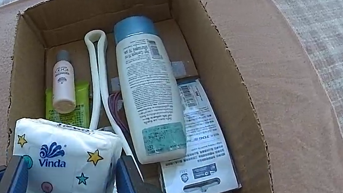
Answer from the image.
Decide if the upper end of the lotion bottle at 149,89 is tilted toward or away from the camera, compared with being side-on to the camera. Away from the camera.
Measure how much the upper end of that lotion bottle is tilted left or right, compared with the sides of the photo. Left by 13 deg.
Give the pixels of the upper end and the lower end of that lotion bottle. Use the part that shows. 130,17 and 163,162
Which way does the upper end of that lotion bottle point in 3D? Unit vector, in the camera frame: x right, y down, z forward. (-0.23, -0.85, 0.48)
